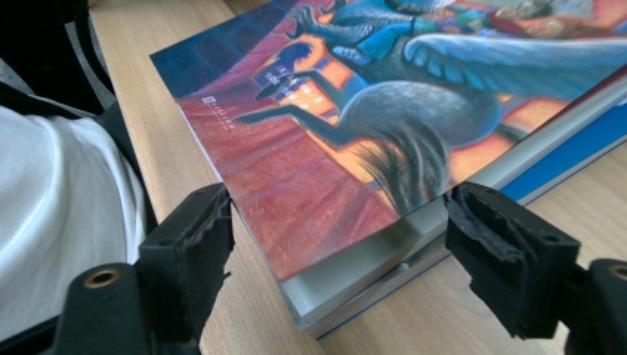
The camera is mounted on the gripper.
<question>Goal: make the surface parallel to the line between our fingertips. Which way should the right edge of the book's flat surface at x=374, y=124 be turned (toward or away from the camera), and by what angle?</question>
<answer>Turn it 8 degrees away from the camera</answer>
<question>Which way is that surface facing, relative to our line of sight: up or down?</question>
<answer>Up</answer>
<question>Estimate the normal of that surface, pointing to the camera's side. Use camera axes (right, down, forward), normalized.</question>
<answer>x=-0.13, y=-0.54, z=-0.83</answer>
